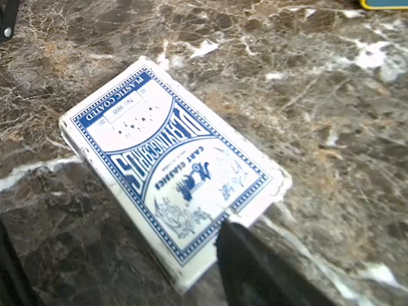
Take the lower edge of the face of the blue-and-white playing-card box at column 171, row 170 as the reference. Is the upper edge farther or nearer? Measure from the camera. Farther.
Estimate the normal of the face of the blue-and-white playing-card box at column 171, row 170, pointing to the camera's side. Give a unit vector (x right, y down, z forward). (0.18, -0.42, -0.89)
